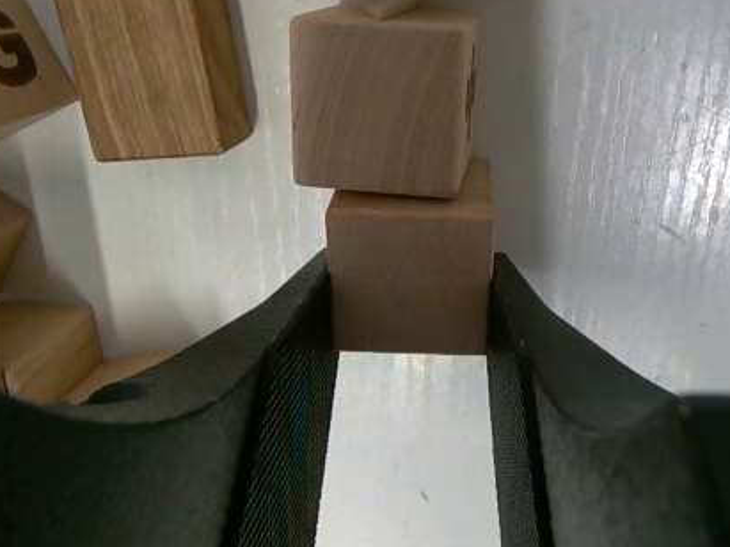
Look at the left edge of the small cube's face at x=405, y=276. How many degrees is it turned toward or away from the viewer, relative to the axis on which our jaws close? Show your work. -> Normal (right, down, forward): x=-0.16, y=0.46, z=-0.87
Line between the fingertips: x=0.99, y=0.02, z=-0.11
Result: 3° away from the viewer.
